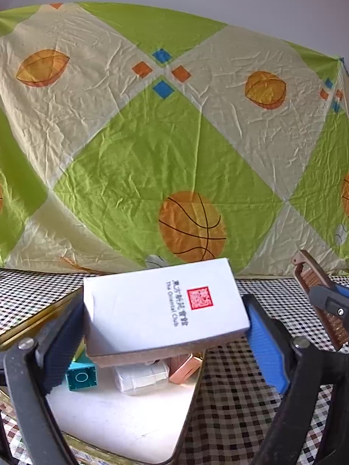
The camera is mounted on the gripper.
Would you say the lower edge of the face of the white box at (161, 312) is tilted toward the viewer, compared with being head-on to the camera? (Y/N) Y
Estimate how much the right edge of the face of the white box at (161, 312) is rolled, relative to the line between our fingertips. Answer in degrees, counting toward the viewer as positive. 2
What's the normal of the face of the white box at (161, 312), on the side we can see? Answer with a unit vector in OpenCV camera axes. x=0.01, y=-0.62, z=-0.78
